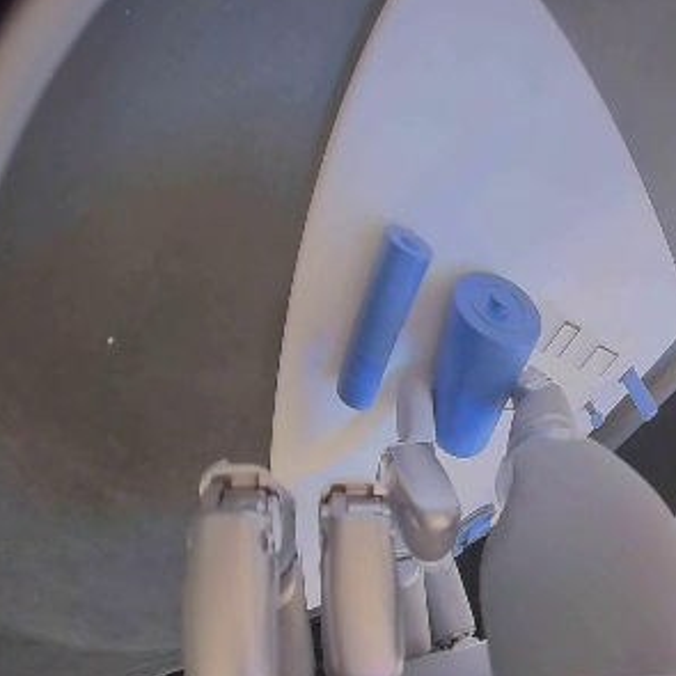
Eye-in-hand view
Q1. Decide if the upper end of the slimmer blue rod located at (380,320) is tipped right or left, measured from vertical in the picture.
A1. right

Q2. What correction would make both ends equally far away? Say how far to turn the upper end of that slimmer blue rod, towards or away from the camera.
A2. turn it away from the camera by 29 degrees

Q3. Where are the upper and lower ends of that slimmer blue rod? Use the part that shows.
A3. (414,233) and (351,407)

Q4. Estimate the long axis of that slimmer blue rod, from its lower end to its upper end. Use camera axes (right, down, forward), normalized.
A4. [0.26, -0.80, -0.54]

